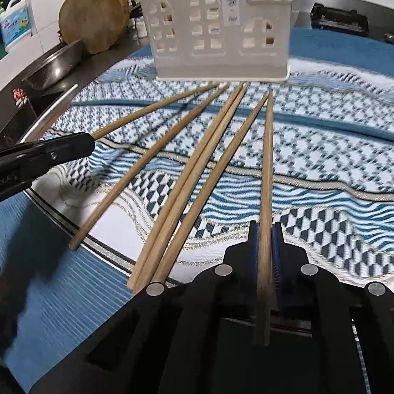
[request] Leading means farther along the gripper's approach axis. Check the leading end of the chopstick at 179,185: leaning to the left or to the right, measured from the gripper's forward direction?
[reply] Right
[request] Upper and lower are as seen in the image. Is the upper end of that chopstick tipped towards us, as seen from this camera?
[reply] No
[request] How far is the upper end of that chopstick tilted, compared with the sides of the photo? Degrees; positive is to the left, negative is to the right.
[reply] -29
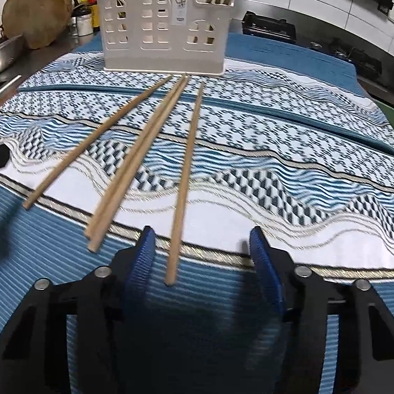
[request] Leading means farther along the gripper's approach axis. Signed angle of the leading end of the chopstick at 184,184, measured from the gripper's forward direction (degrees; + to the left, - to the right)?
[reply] -6
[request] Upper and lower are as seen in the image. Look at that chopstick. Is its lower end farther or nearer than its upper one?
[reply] Nearer
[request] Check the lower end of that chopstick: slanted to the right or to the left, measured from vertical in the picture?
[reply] Left
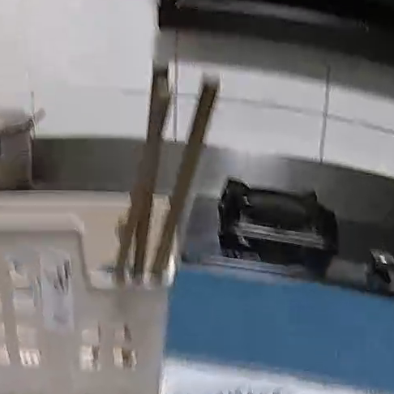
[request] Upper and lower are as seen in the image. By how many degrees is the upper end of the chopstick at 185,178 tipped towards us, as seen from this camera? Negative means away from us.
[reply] 36
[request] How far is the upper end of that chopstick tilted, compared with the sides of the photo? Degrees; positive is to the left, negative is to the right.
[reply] -16
